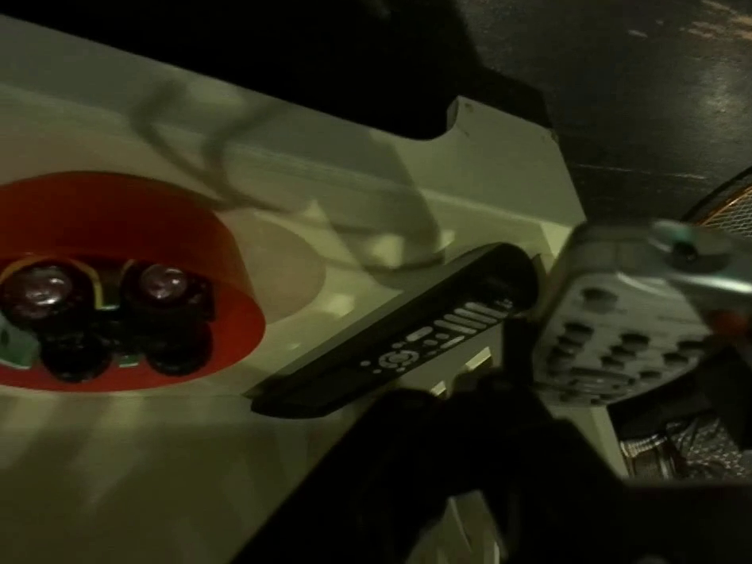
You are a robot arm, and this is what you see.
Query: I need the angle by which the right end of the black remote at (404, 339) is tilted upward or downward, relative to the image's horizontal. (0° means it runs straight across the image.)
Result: 30° up.
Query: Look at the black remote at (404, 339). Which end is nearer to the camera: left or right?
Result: Right.
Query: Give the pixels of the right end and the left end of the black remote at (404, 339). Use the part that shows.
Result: (534, 264) and (259, 423)
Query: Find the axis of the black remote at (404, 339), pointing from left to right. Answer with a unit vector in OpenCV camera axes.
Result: (0.64, -0.44, -0.64)
